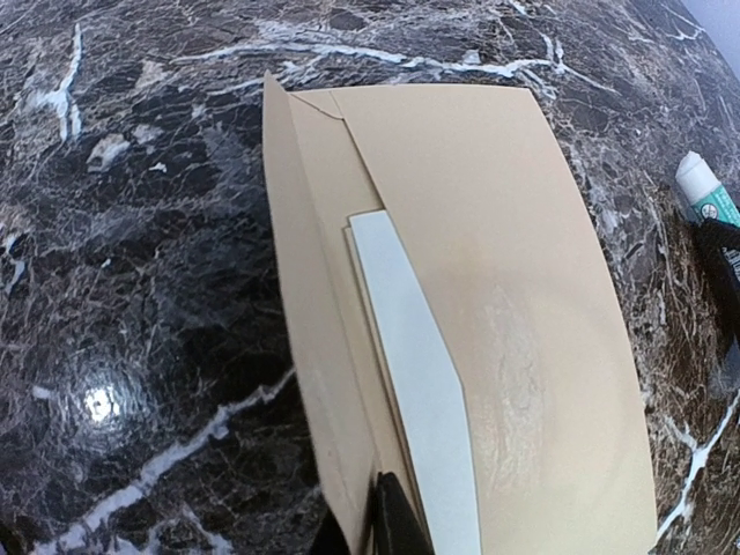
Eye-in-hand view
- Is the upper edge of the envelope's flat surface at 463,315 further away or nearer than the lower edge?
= further away
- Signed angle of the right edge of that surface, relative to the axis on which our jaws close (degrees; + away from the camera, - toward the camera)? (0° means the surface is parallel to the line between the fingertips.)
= 13
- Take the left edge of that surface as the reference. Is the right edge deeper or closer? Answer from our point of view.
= deeper
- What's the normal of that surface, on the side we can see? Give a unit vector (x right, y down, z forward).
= (0.23, -0.26, -0.94)
